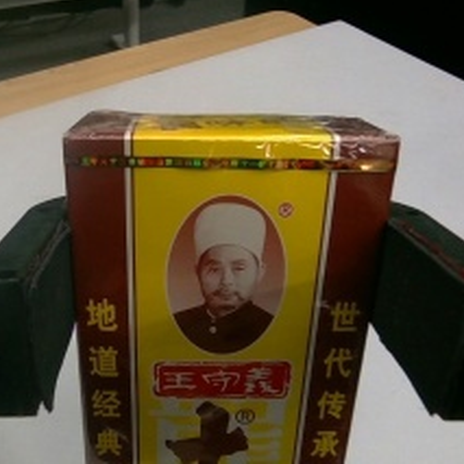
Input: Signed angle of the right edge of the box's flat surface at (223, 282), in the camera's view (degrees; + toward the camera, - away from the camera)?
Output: -5
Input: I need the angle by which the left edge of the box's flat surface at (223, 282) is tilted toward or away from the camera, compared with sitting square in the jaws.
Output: 1° away from the camera.
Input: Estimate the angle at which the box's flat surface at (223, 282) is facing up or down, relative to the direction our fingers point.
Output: 0°.
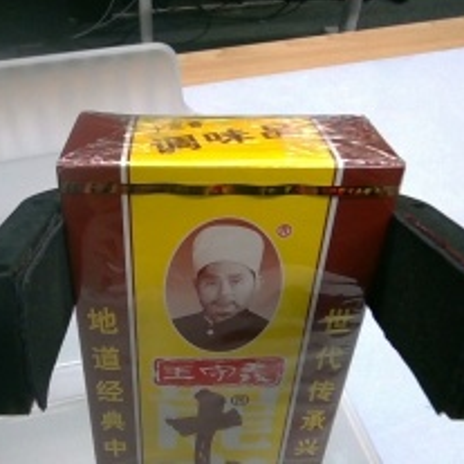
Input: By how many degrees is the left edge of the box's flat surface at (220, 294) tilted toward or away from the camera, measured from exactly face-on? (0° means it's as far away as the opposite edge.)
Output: 6° toward the camera.
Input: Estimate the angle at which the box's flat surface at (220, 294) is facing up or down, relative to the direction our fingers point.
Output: 7° down.
